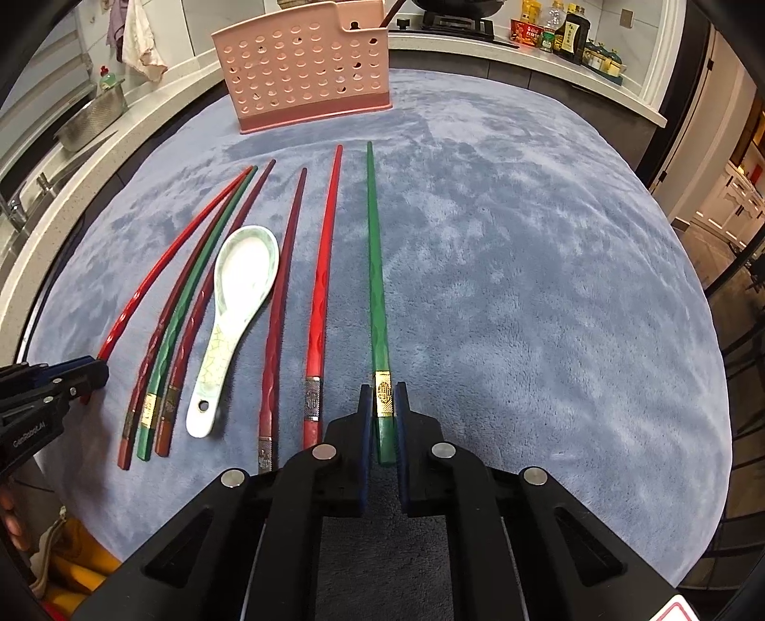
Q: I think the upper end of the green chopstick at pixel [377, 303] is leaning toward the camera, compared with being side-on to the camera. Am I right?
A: no
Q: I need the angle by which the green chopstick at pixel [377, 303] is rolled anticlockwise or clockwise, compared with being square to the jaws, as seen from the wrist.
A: 5 degrees anticlockwise
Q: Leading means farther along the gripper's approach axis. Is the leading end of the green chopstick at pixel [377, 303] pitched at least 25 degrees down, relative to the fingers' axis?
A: no
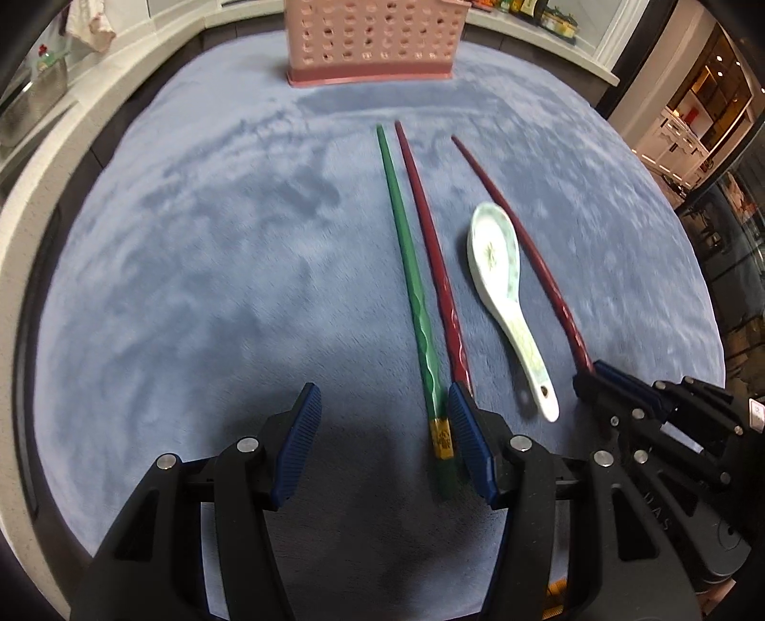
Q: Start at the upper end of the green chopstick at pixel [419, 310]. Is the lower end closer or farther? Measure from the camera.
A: closer
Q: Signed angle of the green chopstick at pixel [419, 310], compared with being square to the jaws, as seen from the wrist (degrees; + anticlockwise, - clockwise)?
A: 10
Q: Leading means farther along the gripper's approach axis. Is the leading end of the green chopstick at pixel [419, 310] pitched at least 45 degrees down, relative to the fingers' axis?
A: no
